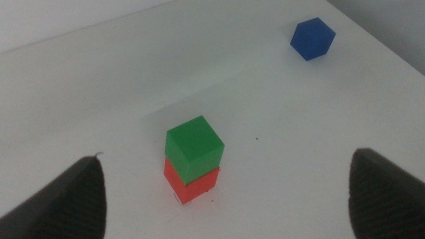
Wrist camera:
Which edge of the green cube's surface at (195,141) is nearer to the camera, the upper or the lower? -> Lower
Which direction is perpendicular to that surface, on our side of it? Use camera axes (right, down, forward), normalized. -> [0.06, -0.55, -0.84]
